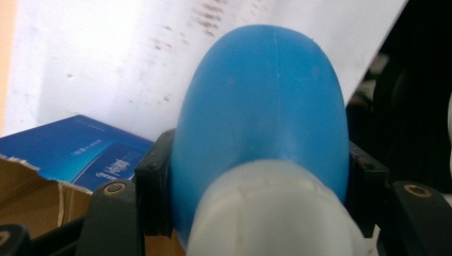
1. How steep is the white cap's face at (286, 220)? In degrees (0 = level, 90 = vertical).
48°
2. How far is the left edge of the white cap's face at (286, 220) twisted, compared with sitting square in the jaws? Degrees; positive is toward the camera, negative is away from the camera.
-2
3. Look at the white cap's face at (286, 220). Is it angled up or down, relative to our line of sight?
up
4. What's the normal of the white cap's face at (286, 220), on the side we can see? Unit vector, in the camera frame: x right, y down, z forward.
[-0.03, -0.52, -0.85]
